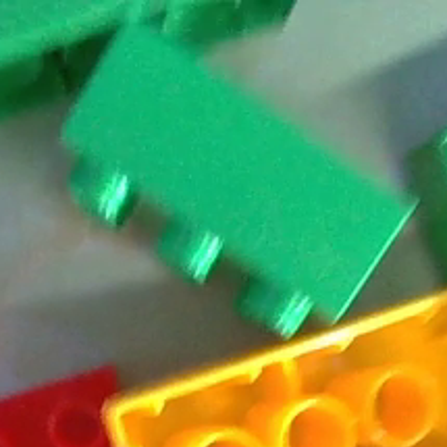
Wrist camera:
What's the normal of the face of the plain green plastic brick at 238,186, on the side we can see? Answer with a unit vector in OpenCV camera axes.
(0.09, -0.10, -0.99)

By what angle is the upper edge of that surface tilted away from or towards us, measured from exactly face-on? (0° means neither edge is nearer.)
away by 8°

